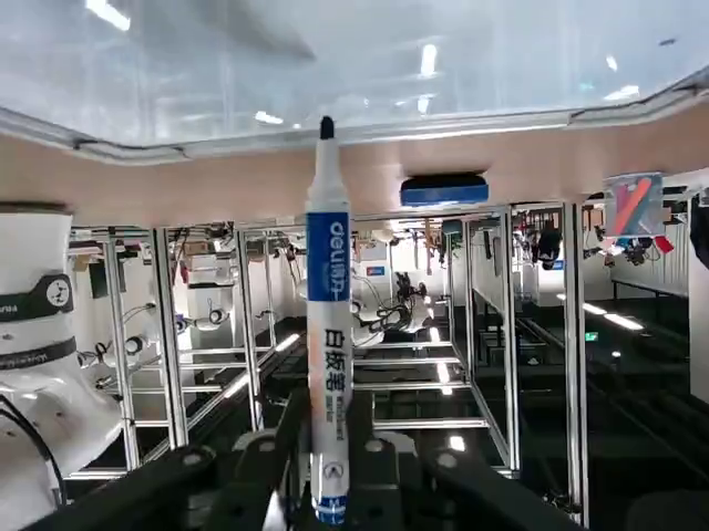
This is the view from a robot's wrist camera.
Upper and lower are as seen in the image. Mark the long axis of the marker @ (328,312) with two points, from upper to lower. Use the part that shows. (327,116) and (330,524)
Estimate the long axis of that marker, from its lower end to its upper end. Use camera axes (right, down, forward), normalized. (0.00, -1.00, -0.10)
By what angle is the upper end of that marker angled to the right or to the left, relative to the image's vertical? 0 deg
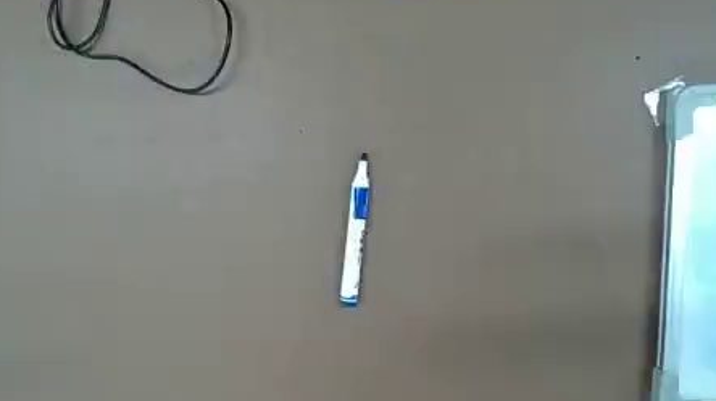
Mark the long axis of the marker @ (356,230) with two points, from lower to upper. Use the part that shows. (348,306) and (364,153)
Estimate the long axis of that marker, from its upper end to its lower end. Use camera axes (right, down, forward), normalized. (-0.11, 0.99, -0.03)
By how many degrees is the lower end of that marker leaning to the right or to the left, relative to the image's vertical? 6 deg to the left
